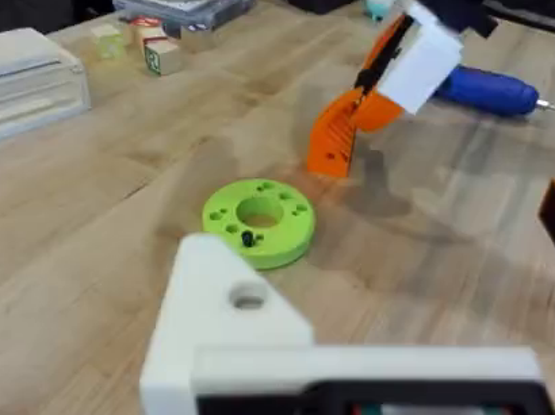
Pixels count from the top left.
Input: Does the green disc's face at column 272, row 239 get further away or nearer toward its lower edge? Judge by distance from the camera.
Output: nearer
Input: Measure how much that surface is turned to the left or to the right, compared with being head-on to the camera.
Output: to the right by 5°
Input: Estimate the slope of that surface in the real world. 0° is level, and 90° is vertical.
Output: 1°
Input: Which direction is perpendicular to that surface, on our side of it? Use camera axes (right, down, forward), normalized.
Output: (0.07, -0.73, -0.68)
